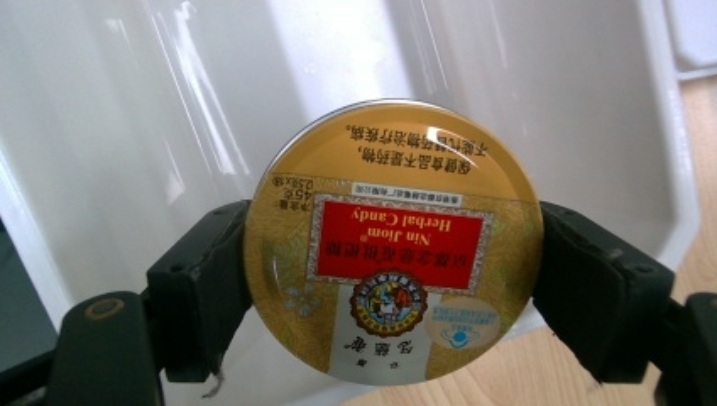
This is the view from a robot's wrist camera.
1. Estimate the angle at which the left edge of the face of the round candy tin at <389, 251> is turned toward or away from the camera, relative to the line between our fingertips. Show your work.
Normal (right, down, forward): [0.02, 0.23, -0.97]
Line between the fingertips: [1.00, 0.01, 0.01]
Result: toward by 1 deg
